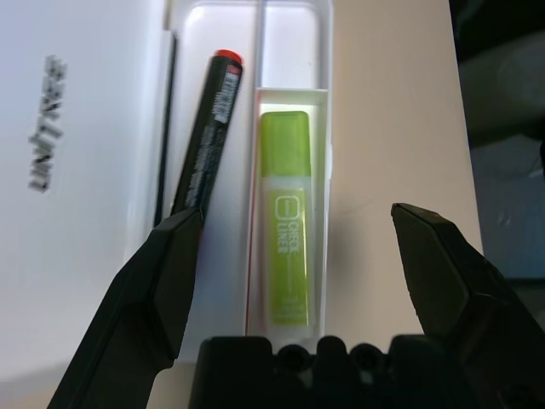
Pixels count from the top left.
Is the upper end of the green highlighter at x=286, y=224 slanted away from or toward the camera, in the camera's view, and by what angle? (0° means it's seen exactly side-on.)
away from the camera by 6°
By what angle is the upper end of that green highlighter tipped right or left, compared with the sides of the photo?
left by 1°
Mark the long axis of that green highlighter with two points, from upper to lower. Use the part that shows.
x=283, y=112 and x=288, y=341
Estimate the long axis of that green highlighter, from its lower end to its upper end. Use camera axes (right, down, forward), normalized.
x=-0.02, y=-0.99, z=0.15
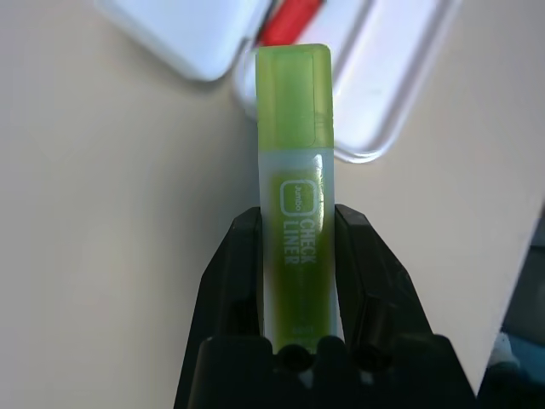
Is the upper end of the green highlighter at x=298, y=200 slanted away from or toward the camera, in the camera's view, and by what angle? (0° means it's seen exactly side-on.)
toward the camera by 6°
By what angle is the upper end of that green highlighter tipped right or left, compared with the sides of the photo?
left by 1°
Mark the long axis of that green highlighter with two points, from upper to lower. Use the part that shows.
x=293, y=45 and x=301, y=352
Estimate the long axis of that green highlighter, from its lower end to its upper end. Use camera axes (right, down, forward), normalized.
x=-0.03, y=-0.99, z=-0.10
